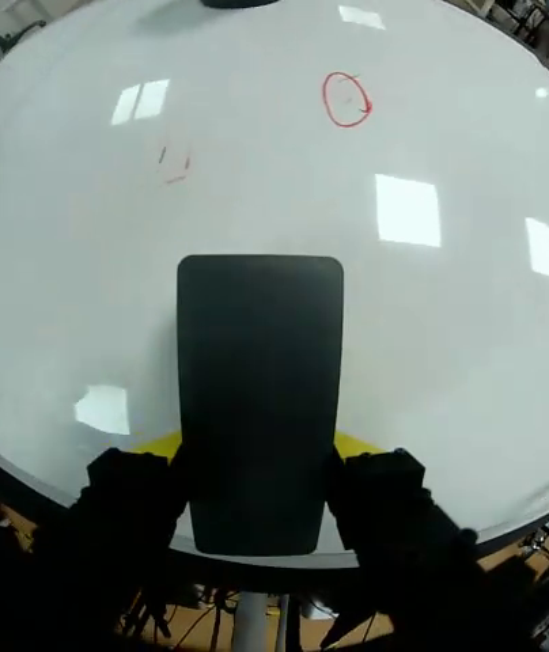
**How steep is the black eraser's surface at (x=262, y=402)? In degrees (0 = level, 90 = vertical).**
5°.

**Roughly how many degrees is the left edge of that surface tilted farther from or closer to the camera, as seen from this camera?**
Closer by 1°.

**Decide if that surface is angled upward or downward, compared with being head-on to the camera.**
Down.

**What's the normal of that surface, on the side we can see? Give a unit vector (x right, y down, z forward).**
x=0.06, y=0.08, z=-0.99

